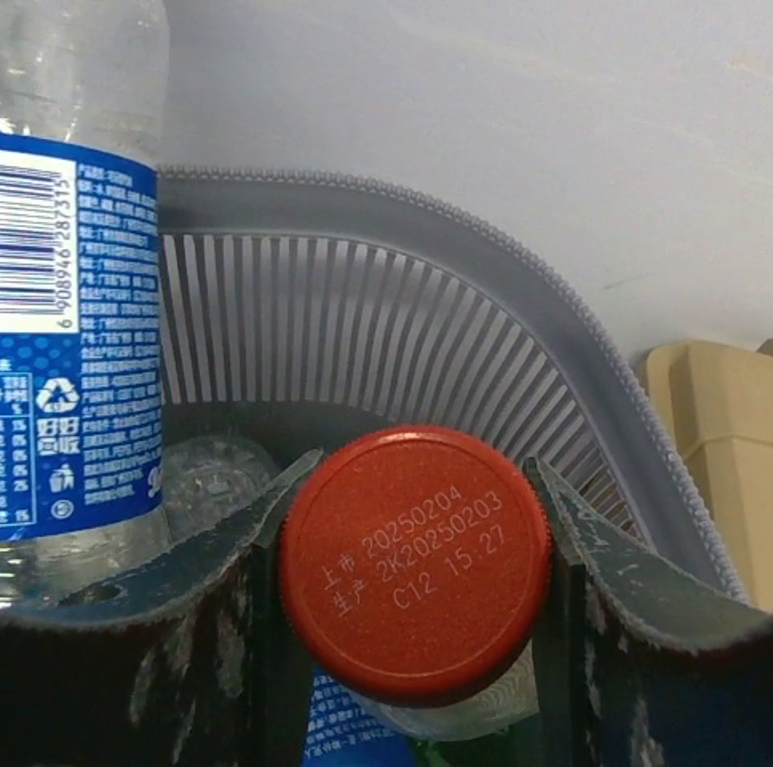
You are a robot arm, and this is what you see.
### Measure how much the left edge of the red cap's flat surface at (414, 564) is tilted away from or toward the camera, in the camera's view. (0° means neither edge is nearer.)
6° away from the camera

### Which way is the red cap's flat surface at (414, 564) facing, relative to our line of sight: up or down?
Up

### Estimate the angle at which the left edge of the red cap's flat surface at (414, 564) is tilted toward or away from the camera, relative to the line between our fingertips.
3° away from the camera

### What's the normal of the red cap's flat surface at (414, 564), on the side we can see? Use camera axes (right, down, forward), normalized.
[-0.14, -0.43, -0.89]

